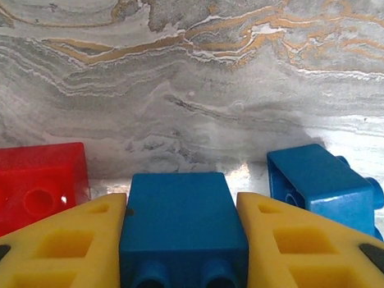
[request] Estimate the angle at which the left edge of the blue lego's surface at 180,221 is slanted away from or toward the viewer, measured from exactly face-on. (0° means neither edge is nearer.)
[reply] toward the viewer by 1 degree
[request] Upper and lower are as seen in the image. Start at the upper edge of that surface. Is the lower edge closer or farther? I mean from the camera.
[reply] closer
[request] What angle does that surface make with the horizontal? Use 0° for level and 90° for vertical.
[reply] 89 degrees
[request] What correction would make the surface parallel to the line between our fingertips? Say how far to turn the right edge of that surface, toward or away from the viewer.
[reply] turn it toward the viewer by 1 degree
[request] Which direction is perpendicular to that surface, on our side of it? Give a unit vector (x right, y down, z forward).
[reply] x=0.02, y=-0.92, z=-0.38
